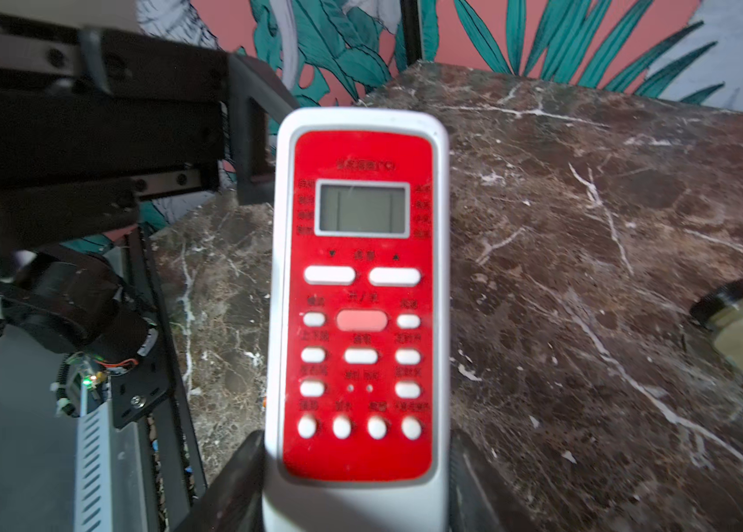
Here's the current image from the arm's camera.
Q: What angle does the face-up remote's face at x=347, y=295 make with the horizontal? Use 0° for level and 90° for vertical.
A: 38°
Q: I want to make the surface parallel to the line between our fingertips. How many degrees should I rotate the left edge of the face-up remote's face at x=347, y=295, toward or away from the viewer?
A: Turn it away from the viewer by 1°
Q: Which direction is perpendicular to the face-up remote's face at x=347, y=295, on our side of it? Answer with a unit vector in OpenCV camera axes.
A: x=0.09, y=-0.12, z=-0.99
